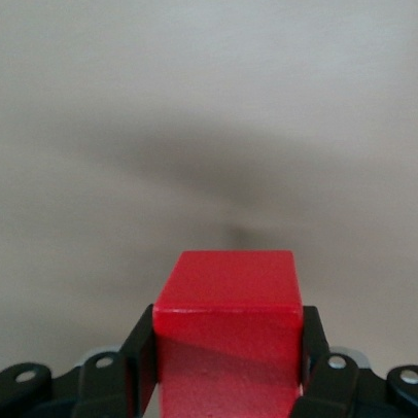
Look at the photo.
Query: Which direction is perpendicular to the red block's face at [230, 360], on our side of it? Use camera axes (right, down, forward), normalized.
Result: (-0.12, 0.24, -0.96)
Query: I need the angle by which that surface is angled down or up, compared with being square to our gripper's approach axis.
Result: down by 4 degrees
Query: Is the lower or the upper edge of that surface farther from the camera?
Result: the lower edge
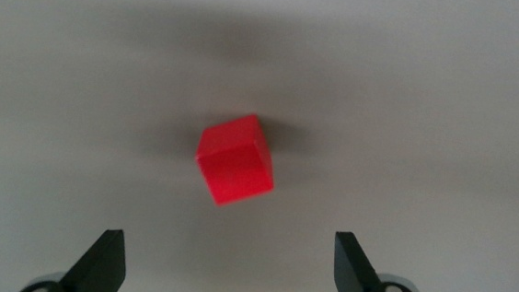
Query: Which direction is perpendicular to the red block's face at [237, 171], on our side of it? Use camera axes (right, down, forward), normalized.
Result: (0.02, 0.51, -0.86)
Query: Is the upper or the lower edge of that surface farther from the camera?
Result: the lower edge
